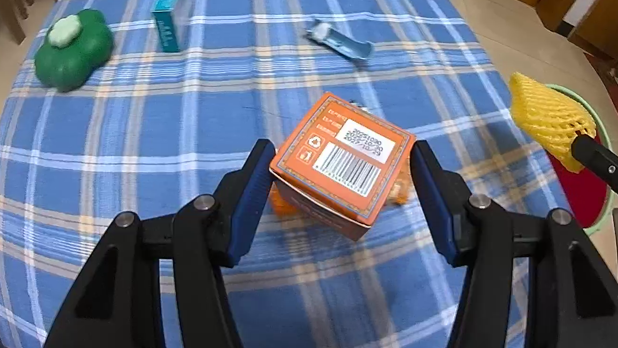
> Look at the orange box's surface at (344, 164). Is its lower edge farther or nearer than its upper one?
nearer
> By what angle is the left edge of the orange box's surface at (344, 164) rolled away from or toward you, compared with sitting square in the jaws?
6° toward me
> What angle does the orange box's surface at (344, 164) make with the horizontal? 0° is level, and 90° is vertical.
8°
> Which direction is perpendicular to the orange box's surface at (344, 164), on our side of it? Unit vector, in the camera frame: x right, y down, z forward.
x=0.01, y=-0.28, z=-0.96
